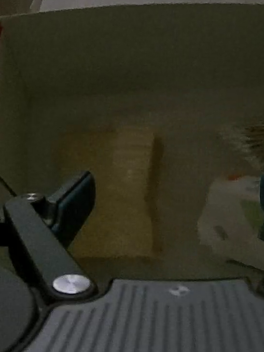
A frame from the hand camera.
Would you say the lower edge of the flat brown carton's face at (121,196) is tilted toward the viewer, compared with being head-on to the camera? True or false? true
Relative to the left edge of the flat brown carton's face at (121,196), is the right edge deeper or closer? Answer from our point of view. closer
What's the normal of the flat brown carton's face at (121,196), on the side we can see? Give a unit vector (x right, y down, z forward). (-0.19, -0.33, -0.93)
